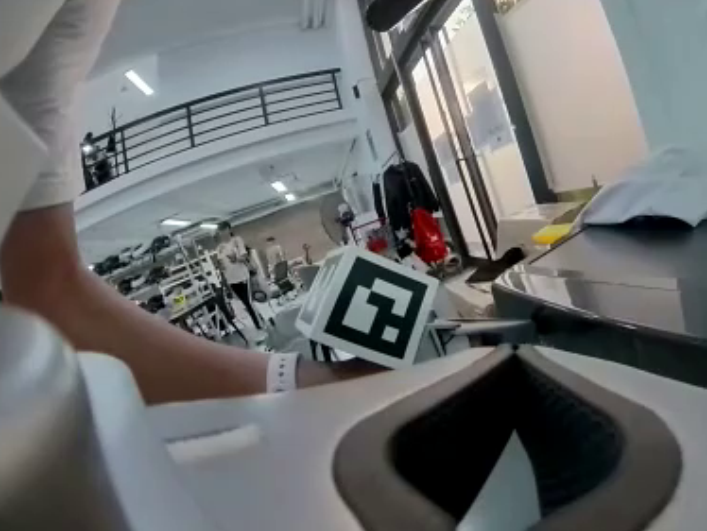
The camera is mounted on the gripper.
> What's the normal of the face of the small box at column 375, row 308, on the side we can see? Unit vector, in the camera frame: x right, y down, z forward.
[0.05, -0.22, -0.97]
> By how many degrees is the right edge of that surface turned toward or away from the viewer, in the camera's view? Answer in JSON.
{"direction": "away", "degrees": 6}
